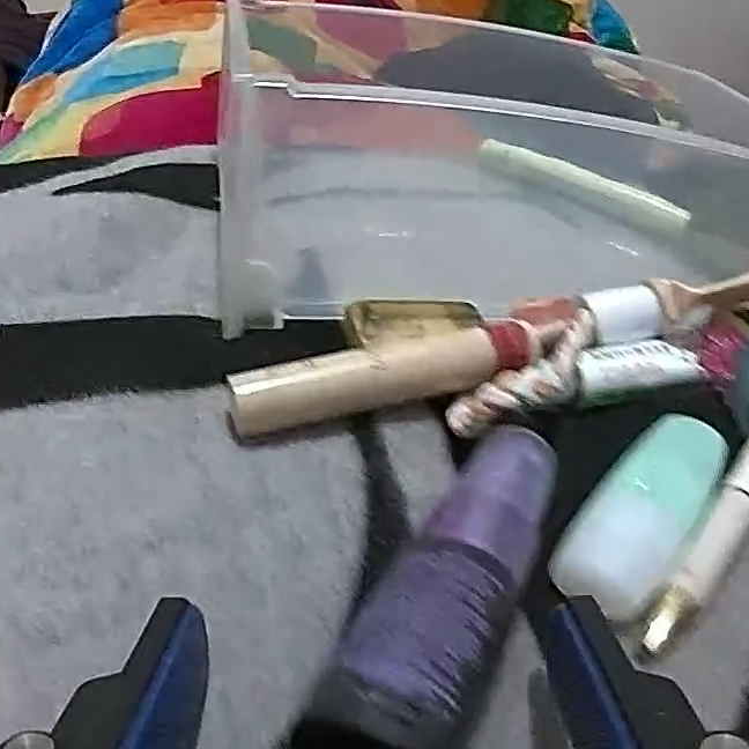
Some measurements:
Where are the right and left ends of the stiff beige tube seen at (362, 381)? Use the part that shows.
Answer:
(496, 354) and (228, 409)
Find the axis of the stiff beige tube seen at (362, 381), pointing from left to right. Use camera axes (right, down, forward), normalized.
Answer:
x=0.93, y=-0.19, z=0.32
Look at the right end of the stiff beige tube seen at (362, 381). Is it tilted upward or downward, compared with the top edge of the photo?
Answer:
up
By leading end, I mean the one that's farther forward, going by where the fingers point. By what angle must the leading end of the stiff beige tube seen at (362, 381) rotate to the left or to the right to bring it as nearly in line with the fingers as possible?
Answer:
turn it 69 degrees left
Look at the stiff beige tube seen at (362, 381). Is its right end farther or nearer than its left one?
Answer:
farther
